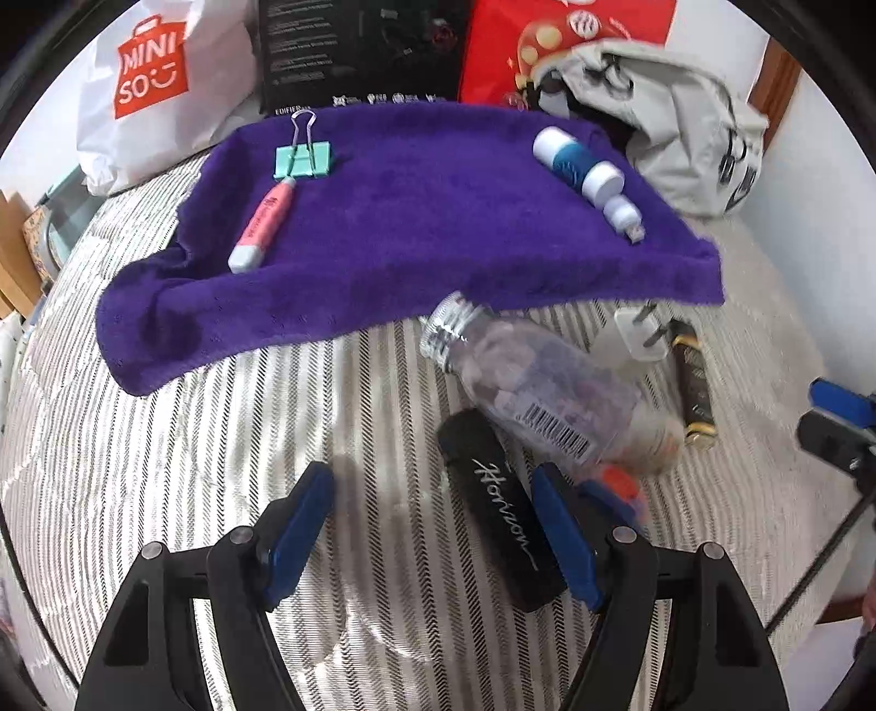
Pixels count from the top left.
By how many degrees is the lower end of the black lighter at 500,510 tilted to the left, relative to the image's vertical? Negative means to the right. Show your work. Ends: lower 548,603; upper 451,416
Result: -27
